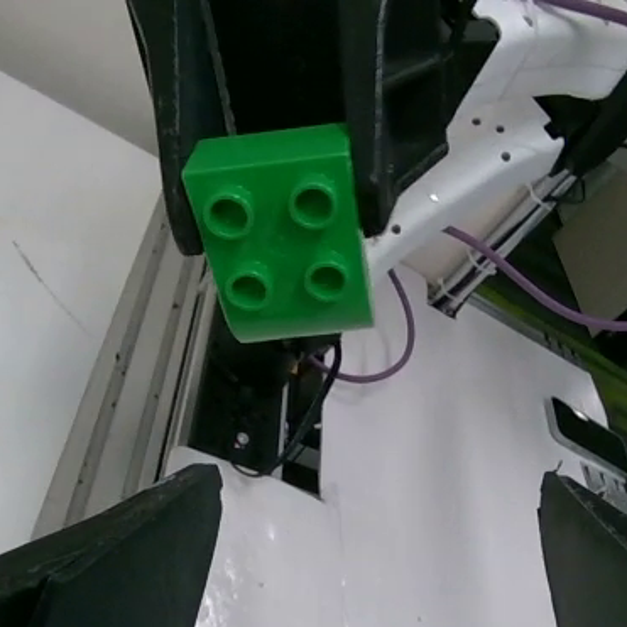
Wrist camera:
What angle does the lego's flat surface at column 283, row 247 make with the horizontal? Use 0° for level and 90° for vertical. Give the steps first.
Normal (right, down, forward): x=-0.07, y=0.48, z=-0.87
Up: x=0.52, y=-0.65, z=-0.56
Result: 82°
